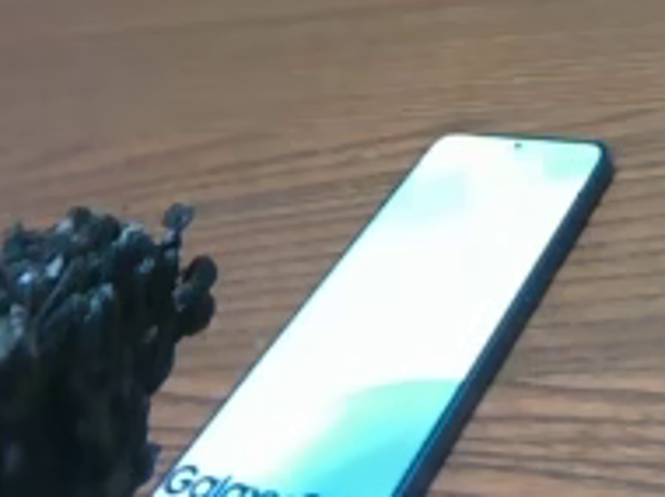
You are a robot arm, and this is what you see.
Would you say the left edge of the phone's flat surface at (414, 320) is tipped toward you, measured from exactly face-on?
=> no
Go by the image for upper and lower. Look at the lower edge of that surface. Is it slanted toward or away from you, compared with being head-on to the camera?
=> toward
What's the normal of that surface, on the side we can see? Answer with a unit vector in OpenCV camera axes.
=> (-0.38, -0.72, -0.58)
